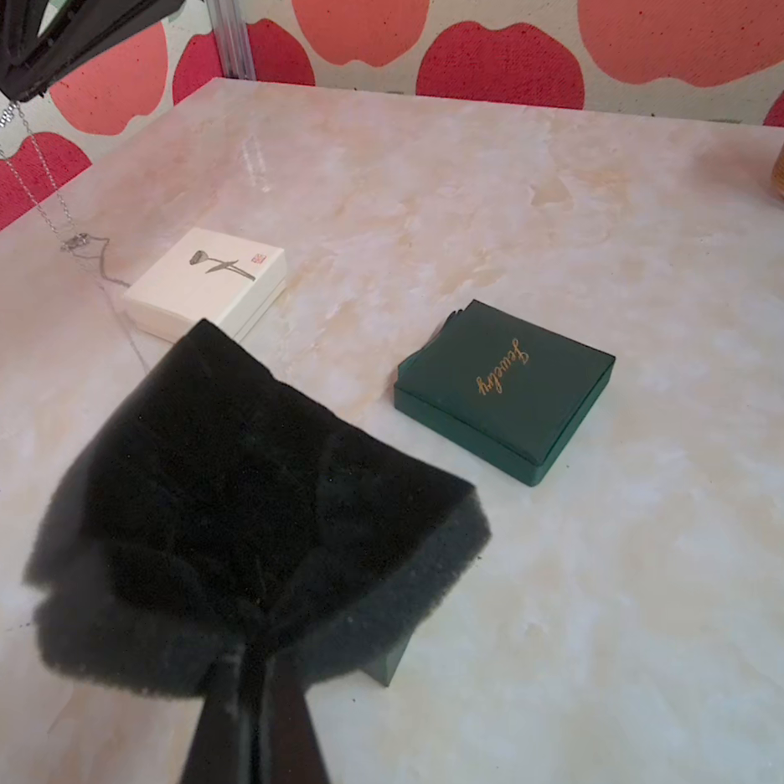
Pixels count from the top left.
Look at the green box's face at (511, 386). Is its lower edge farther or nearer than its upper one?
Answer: Nearer
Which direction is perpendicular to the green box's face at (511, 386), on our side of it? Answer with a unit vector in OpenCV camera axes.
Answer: [-0.02, -0.66, -0.75]
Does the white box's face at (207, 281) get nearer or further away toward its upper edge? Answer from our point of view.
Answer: Further away
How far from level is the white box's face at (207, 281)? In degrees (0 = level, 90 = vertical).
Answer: 1 degree
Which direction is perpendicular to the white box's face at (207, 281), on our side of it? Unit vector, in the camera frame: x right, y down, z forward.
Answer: [-0.02, -0.65, -0.76]
